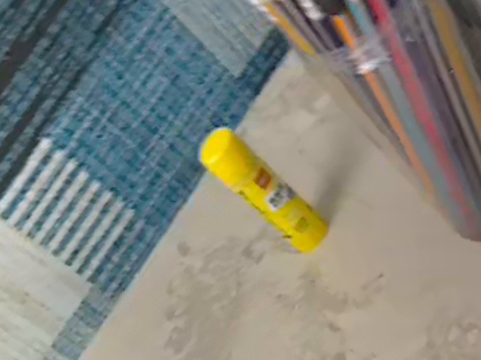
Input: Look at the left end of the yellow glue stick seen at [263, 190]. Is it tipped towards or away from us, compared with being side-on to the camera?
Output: towards
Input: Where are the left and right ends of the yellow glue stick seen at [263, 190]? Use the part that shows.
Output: [206, 137] and [320, 242]
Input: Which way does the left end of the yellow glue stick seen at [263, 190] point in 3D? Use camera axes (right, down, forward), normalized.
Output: [-0.65, -0.55, -0.53]
